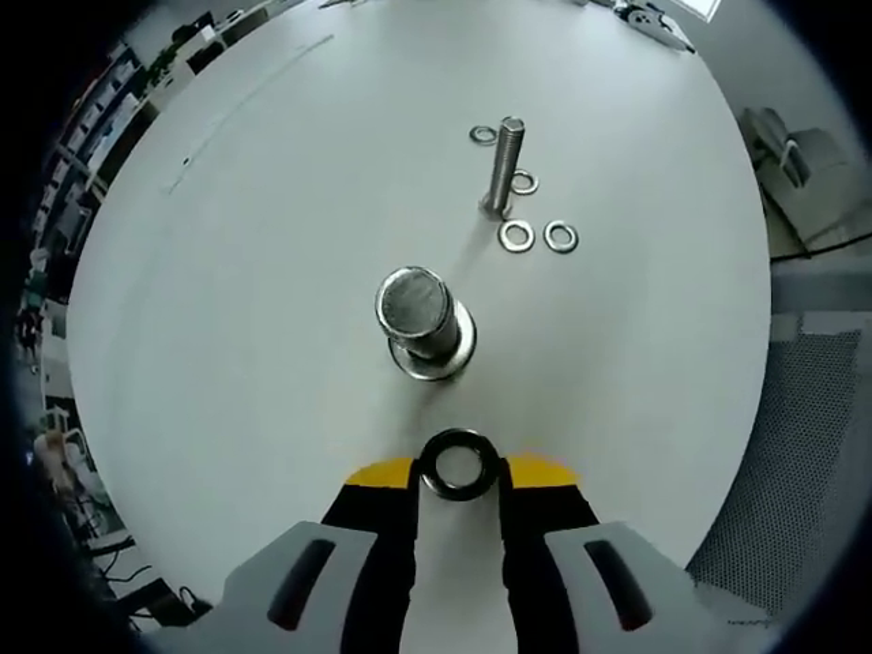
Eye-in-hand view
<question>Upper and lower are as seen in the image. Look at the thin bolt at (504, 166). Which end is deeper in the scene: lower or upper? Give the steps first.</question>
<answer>Ends: lower (492, 216); upper (515, 117)
Axis, upper to lower (right, down, forward): x=0.06, y=0.19, z=0.98
Result: the lower end</answer>
